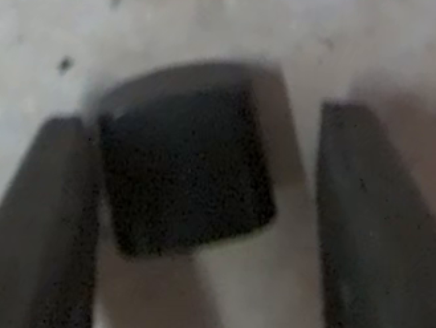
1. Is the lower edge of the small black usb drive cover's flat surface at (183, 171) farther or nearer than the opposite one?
farther
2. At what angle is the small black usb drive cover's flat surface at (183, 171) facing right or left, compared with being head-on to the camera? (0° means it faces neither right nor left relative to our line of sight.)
left by 3°
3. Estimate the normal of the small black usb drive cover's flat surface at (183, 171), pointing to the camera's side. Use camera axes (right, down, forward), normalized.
(-0.01, 0.39, -0.92)
